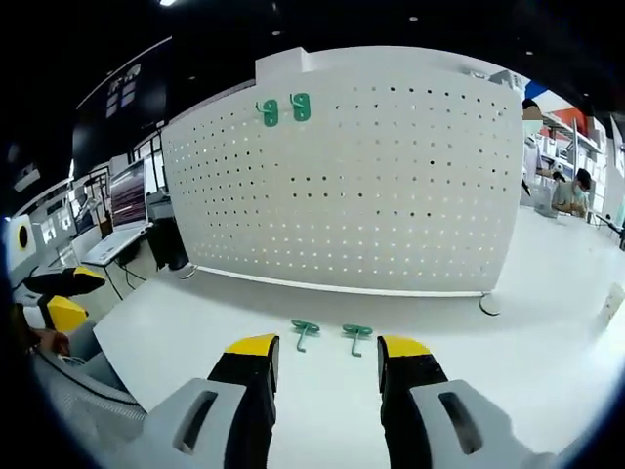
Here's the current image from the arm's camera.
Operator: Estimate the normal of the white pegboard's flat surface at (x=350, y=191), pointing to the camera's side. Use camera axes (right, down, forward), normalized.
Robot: (-0.30, 0.41, -0.86)
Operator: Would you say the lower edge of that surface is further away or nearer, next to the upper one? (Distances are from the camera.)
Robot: further away
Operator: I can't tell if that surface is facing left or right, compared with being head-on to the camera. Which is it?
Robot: left
